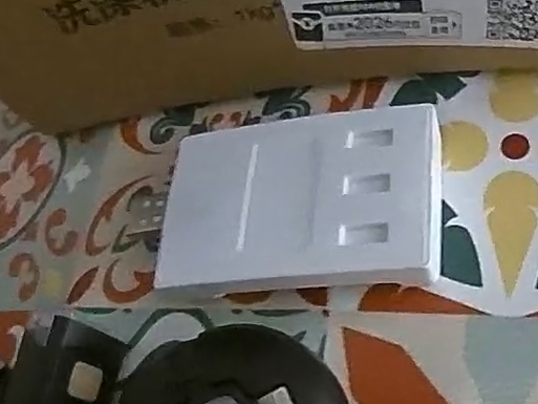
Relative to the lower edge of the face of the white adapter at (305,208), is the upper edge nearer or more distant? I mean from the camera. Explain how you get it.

Normal (right, down, forward): x=-0.38, y=-0.45, z=-0.81
Result: more distant

